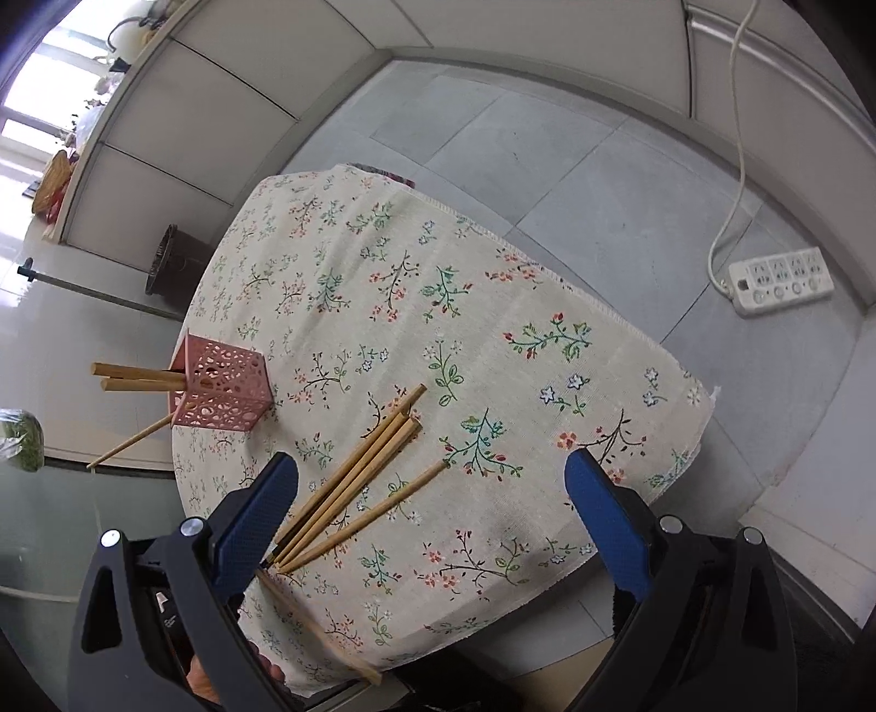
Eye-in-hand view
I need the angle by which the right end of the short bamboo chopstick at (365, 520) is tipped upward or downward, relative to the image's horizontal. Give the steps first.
Ends: right (446, 462); left (282, 572)
Result: upward by 34 degrees
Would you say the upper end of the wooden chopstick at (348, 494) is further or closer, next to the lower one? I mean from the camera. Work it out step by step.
Ends: upper (416, 420); lower (281, 566)
Axis, lower to upper (right, down, forward): [0.64, -0.75, -0.15]
Result: closer
